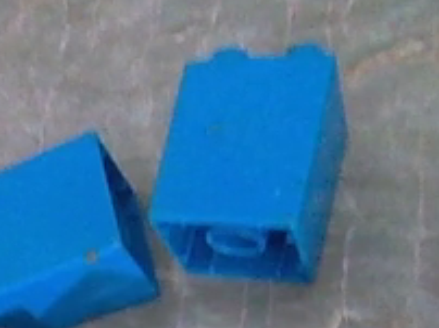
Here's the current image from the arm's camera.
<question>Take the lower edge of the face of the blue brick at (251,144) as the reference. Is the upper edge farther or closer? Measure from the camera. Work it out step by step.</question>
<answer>Normal (right, down, forward): x=-0.21, y=-0.48, z=-0.85
Result: Farther.</answer>
